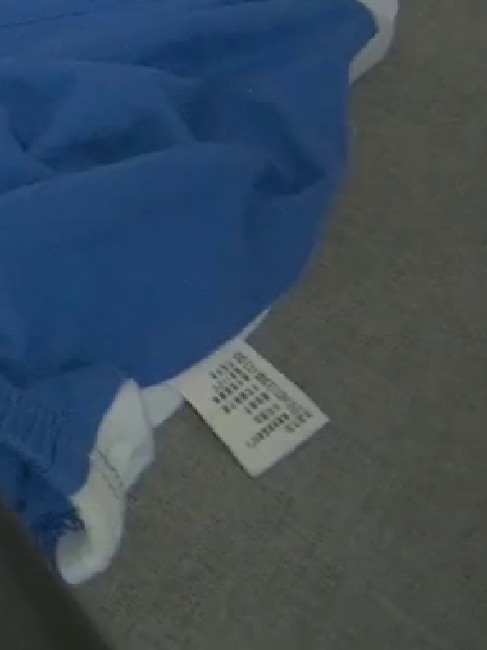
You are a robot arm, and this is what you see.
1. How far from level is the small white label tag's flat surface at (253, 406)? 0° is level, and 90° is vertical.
3 degrees
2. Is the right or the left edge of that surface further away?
the right edge
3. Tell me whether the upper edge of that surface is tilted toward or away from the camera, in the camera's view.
away from the camera
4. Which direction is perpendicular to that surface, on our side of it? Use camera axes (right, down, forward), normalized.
(0.34, -0.47, -0.81)
